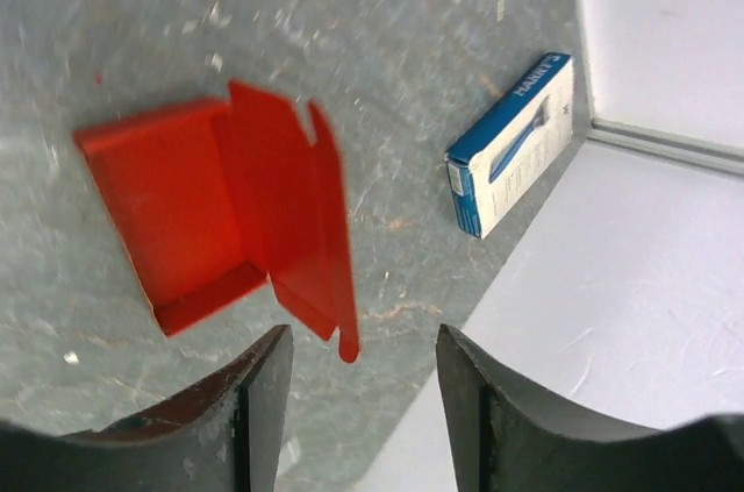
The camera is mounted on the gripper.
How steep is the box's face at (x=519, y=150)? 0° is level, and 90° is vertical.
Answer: 1 degree.
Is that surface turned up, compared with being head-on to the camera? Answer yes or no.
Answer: No.
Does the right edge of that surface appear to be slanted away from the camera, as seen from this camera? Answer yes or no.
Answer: Yes.
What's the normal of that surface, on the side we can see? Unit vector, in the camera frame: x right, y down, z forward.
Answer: [0.68, 0.36, -0.63]
